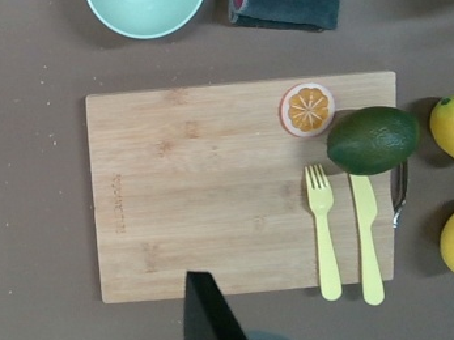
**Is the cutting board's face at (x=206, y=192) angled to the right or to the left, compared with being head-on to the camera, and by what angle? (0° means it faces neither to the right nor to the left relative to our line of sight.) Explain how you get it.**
Normal (right, down, forward): (0.27, 0.29, -0.92)
Result: 14 degrees right.

